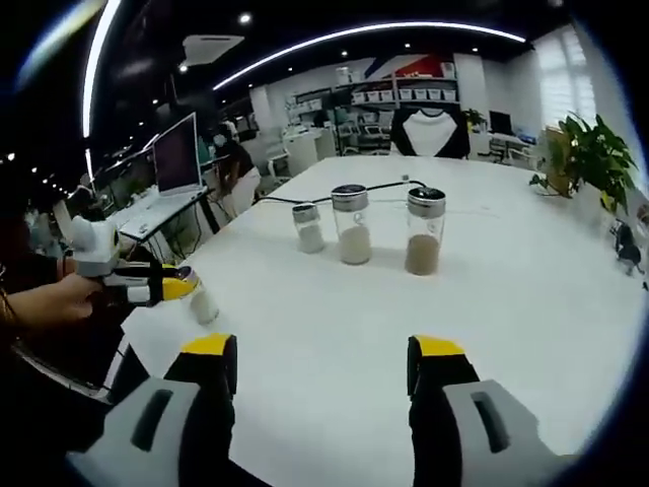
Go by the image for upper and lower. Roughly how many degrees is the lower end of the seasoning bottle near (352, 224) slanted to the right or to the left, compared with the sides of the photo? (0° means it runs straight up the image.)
right by 8 degrees
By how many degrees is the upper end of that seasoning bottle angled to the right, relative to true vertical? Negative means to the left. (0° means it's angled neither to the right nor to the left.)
-1
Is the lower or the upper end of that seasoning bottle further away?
lower
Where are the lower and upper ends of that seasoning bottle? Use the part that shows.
(357, 264) and (346, 185)
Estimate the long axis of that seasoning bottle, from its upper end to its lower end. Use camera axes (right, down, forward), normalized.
x=0.19, y=0.83, z=0.53
